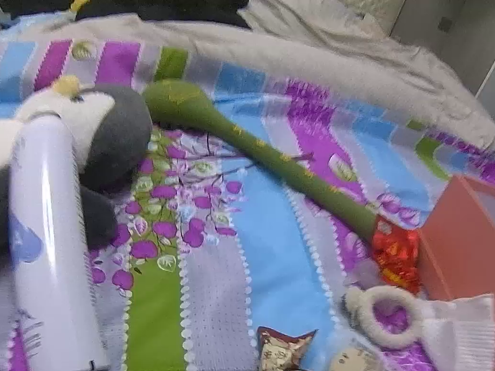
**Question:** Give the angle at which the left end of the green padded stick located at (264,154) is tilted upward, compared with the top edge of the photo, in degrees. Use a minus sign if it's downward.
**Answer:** 33

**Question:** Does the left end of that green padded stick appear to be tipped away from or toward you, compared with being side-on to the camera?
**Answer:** Away

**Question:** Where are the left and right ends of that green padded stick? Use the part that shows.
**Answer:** (147,85) and (377,233)

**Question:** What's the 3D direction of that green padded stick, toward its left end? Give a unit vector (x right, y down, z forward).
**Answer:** (-0.75, -0.54, 0.39)

